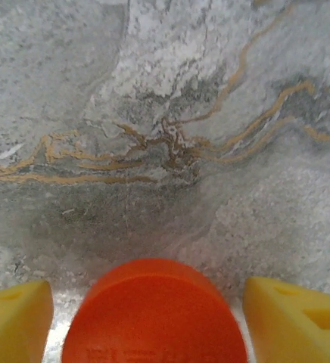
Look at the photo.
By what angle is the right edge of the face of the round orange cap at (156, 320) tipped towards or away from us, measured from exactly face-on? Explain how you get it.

Normal (right, down, forward): [0.04, 0.02, -1.00]
Result: 0°

